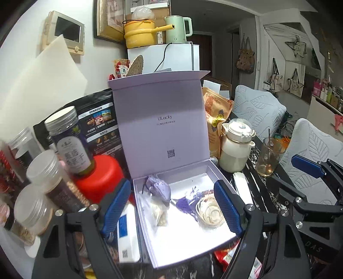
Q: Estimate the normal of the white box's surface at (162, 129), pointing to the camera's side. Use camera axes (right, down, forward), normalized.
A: [0.27, 0.16, -0.95]
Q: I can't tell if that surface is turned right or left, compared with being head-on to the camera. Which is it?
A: right
